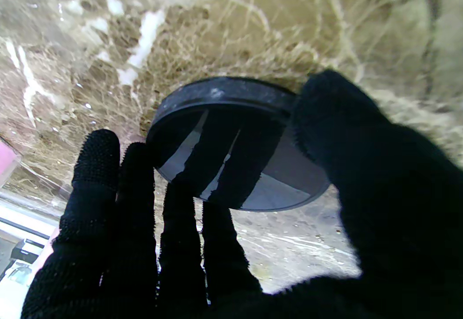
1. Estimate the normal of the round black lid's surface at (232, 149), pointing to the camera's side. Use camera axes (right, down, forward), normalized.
(-0.14, 0.75, -0.65)
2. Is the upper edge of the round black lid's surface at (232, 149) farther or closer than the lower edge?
closer
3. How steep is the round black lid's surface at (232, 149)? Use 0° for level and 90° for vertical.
4°
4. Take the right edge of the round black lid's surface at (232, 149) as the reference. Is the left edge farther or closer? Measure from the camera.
farther
